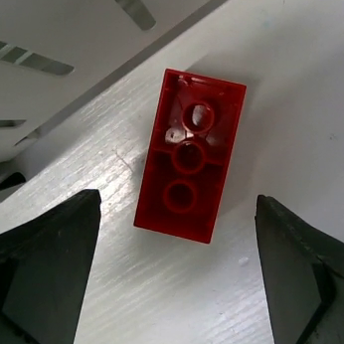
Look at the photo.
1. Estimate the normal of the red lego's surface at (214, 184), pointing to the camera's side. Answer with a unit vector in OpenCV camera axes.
x=-0.12, y=0.14, z=-0.98
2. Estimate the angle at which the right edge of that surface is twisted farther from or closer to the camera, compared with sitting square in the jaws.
Closer by 4 degrees.
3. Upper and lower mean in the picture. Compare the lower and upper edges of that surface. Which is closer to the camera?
Upper.
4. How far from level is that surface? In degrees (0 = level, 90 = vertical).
1 degree.
